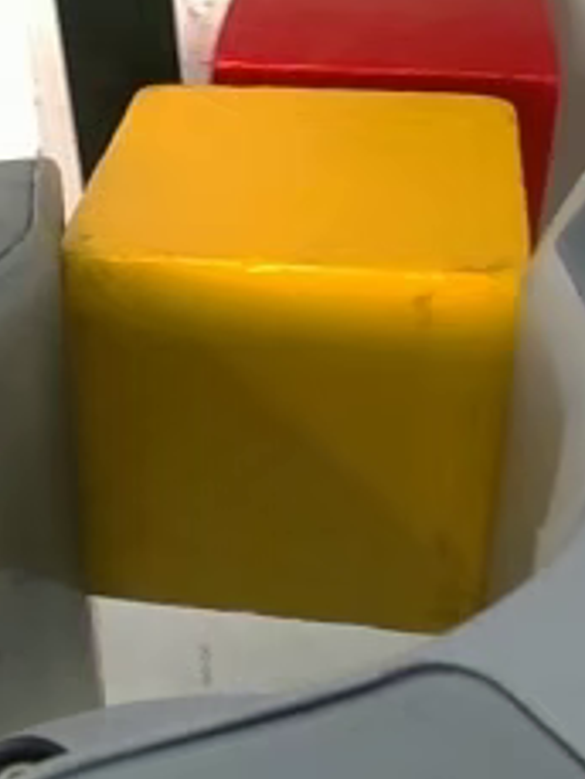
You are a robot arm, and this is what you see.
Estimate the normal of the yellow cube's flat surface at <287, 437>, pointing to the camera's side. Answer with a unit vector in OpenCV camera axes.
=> [-0.09, 0.53, -0.84]
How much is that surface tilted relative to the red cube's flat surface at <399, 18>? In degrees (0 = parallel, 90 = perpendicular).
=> 84 degrees.
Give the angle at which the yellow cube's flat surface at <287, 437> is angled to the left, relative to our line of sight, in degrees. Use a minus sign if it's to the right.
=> 6
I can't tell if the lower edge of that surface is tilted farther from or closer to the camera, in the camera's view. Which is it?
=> Farther.
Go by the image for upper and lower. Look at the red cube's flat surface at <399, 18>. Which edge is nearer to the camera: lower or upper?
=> Lower.
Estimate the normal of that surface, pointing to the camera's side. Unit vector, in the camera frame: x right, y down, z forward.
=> [0.03, -0.78, -0.62]
